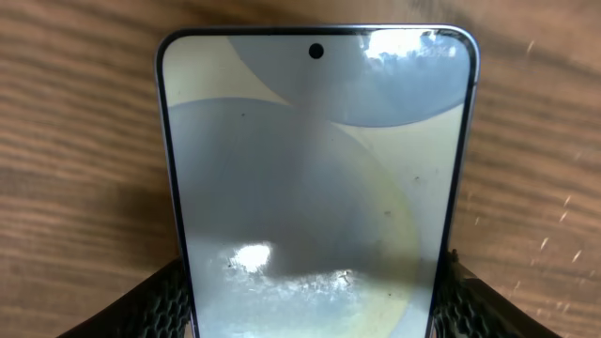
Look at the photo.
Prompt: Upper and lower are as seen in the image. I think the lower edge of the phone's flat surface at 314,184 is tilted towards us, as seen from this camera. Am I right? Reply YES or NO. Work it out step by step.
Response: Normal (right, down, forward): x=-0.01, y=0.34, z=-0.94
Result: NO

